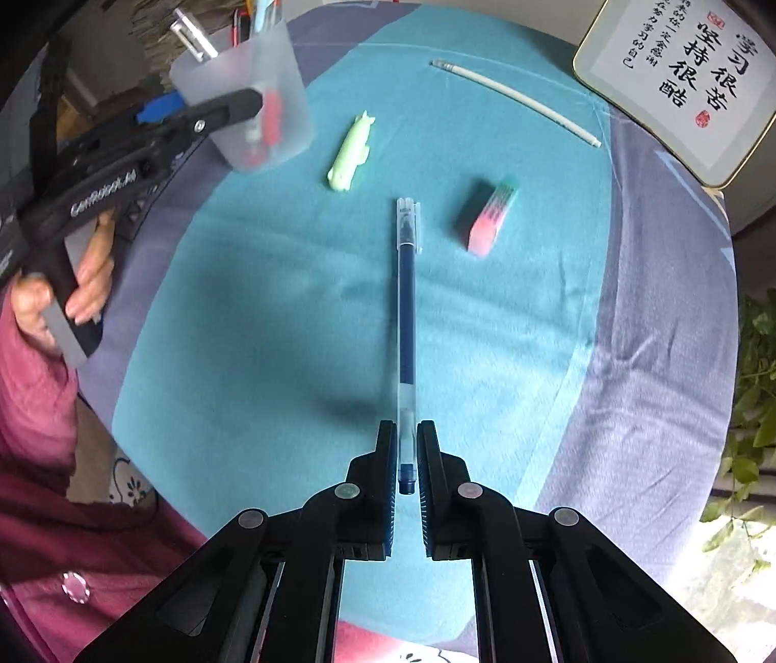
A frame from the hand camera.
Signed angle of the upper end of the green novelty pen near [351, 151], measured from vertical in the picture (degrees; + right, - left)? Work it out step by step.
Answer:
Ends: upper [369, 112]; lower [335, 191]
Result: 23
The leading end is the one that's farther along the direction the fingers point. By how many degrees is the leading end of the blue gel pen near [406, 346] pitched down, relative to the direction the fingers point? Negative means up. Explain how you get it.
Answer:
Ends: upper [407, 198]; lower [405, 494]
Axis, lower to upper (right, down, forward): x=0.02, y=-0.97, z=0.22
Fingers: x=0.05, y=-0.20, z=0.98
Result: -65
